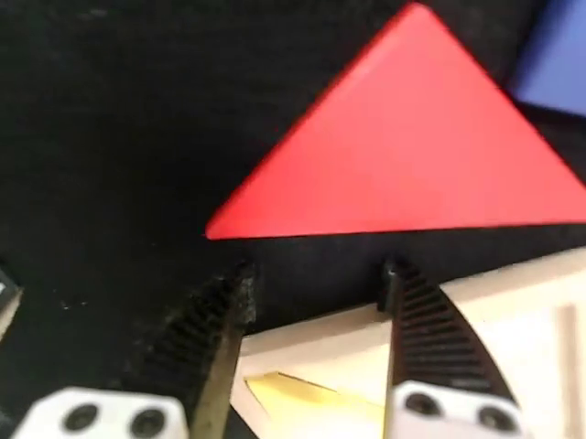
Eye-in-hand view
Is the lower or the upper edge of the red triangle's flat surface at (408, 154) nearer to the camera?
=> Upper.
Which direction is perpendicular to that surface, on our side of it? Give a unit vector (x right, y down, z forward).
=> (-0.03, 0.57, -0.82)
